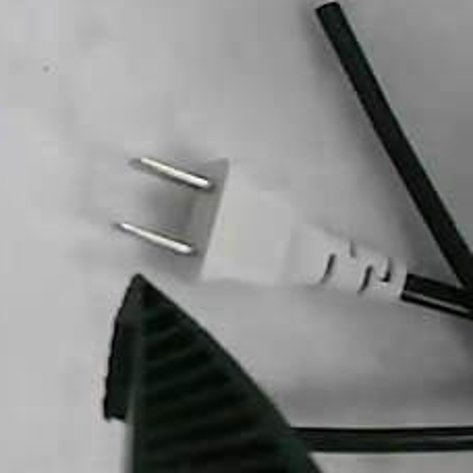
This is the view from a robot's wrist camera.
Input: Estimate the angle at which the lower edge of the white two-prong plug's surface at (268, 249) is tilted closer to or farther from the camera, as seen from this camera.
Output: 4 degrees farther.
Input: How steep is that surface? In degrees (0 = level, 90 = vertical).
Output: 12 degrees.
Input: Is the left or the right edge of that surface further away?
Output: Right.
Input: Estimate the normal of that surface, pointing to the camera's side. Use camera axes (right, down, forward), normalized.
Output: x=0.46, y=0.05, z=-0.89
